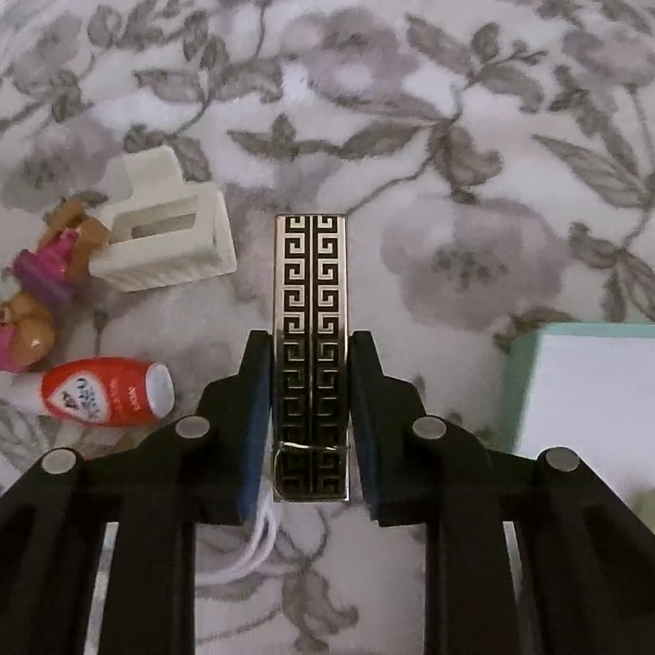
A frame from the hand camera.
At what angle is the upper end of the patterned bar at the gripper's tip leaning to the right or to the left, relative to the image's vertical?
to the left by 1 deg
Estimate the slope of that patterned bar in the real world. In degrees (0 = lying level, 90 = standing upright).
3 deg
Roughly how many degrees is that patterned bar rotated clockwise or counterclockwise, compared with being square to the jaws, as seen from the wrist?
counterclockwise by 1 deg
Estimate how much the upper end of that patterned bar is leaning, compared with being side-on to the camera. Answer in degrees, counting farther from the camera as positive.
2
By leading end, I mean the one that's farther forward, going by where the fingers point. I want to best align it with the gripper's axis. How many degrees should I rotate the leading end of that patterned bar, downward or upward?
turn it downward by 56 deg
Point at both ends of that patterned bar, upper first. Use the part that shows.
(x=308, y=213) and (x=314, y=502)
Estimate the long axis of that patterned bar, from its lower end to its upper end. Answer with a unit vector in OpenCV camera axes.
x=-0.03, y=-0.99, z=0.11
